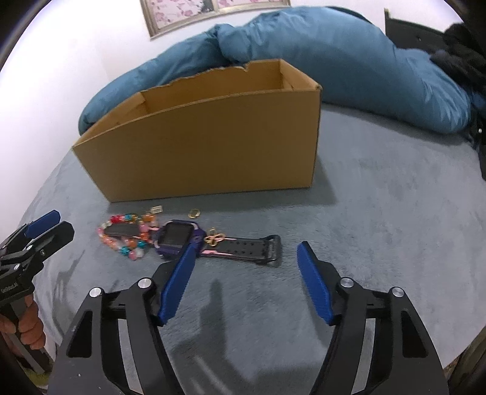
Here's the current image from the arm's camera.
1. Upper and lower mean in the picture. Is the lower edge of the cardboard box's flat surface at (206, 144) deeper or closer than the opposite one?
Deeper
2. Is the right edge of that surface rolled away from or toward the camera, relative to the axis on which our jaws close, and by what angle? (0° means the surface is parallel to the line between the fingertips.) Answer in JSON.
{"direction": "toward", "degrees": 2}
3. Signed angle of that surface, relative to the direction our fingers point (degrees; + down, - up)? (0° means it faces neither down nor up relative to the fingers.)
36
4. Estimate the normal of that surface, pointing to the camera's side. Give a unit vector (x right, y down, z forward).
(-0.05, 0.76, -0.64)
